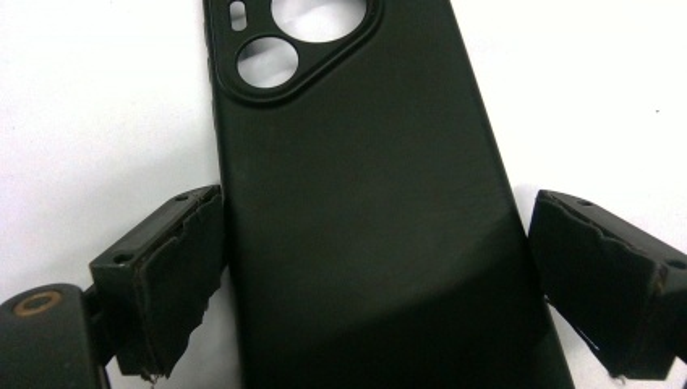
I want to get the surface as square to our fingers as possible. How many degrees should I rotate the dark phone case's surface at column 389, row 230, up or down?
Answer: turn it 31 deg down
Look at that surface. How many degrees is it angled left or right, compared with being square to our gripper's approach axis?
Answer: 1 deg right
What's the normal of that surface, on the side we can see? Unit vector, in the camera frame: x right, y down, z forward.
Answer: [0.01, -0.23, -0.97]
